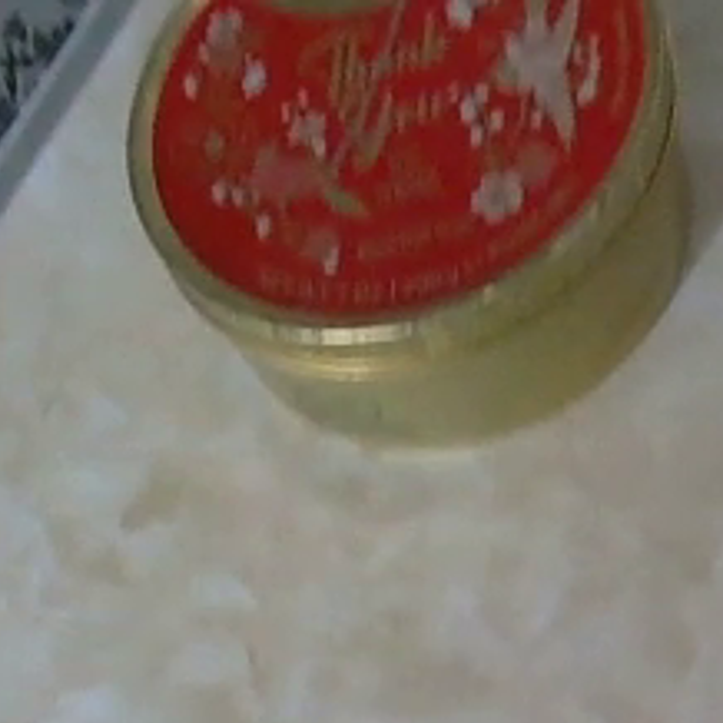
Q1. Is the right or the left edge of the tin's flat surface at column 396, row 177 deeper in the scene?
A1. left

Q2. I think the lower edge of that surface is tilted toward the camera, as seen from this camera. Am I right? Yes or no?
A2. yes

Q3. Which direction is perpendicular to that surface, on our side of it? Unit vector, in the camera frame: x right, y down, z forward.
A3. (-0.33, -0.52, -0.79)

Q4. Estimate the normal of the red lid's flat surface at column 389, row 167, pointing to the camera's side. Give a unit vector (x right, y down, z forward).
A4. (-0.33, -0.52, -0.79)

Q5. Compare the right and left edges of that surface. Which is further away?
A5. left

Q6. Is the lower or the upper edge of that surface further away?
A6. upper

